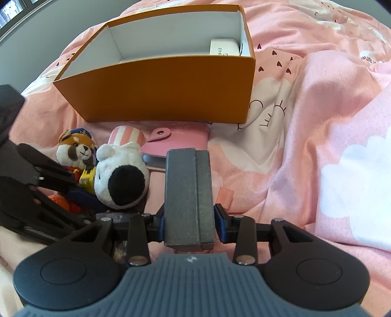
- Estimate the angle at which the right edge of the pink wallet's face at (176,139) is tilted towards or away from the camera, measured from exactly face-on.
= Away by 1°
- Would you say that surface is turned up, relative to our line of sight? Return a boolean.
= True
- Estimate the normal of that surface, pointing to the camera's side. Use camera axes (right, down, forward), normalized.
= [0.07, -0.79, -0.61]
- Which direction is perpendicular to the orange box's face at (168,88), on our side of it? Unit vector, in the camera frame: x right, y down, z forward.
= [-0.12, 0.90, -0.42]
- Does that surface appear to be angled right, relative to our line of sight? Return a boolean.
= False
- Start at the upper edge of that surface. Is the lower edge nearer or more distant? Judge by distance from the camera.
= More distant
